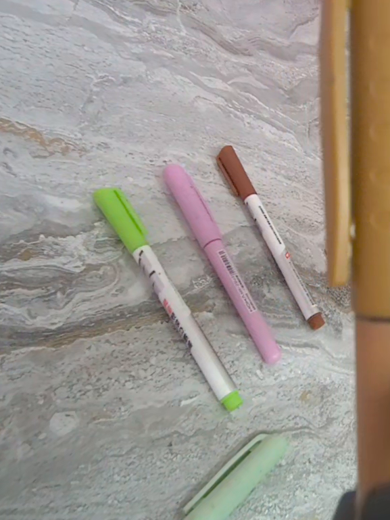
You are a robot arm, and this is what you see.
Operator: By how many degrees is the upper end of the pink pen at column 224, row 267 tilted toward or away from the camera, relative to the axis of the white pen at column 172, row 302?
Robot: 2 degrees away from the camera
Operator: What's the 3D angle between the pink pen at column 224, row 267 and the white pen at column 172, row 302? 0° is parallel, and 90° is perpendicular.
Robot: 5 degrees
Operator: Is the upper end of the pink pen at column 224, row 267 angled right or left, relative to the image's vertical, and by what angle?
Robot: 28 degrees left
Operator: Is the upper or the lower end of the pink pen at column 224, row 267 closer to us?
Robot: The lower end
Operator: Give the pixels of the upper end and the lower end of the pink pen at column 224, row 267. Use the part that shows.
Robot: column 170, row 164 and column 276, row 363
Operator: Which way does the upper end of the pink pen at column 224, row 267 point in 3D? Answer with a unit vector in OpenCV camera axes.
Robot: x=-0.42, y=-0.82, z=0.40
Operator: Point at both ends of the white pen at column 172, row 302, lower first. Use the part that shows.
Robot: column 236, row 408 and column 103, row 187
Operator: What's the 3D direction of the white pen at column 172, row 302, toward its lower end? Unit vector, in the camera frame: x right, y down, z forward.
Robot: x=0.49, y=0.79, z=-0.37
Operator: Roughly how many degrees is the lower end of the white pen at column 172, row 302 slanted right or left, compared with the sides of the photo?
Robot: 31 degrees right
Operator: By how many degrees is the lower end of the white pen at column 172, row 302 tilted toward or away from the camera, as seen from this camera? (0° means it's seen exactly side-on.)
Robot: 20 degrees toward the camera
